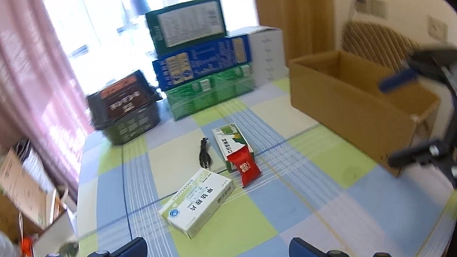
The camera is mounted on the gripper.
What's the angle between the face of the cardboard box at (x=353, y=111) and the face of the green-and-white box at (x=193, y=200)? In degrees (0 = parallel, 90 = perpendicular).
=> 86 degrees.
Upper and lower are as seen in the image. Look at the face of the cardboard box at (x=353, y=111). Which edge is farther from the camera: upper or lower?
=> The lower edge.
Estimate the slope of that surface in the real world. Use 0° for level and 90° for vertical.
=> 87 degrees.
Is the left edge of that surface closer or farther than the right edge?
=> Farther.
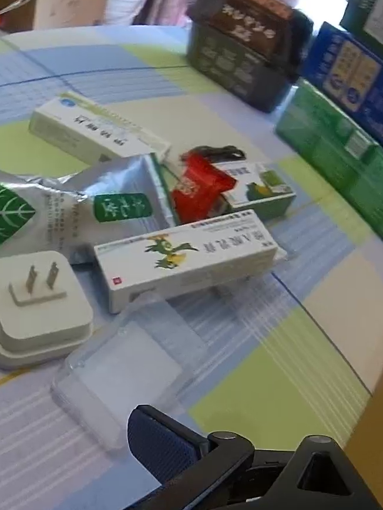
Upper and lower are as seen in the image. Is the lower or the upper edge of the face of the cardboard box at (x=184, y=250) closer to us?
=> The lower edge.
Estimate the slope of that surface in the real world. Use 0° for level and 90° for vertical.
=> 19 degrees.
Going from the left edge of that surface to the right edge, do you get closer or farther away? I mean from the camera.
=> Farther away.
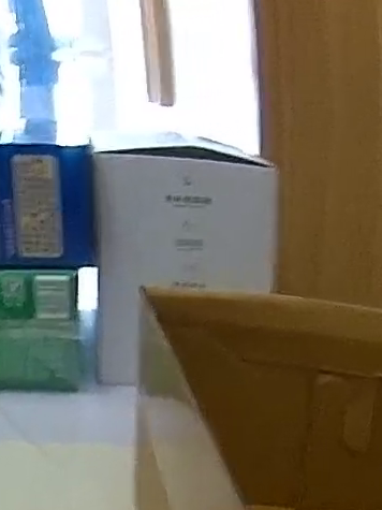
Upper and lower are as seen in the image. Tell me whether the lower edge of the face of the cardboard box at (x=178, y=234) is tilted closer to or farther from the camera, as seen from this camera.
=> Farther from the camera.
